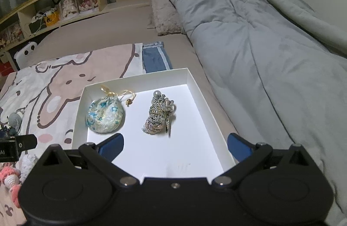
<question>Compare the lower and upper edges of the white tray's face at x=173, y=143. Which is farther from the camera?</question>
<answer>the upper edge</answer>
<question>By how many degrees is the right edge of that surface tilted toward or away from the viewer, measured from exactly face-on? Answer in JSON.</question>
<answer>{"direction": "toward", "degrees": 1}</answer>
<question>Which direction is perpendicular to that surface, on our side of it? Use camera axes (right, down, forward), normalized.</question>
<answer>(-0.01, -0.62, -0.78)</answer>
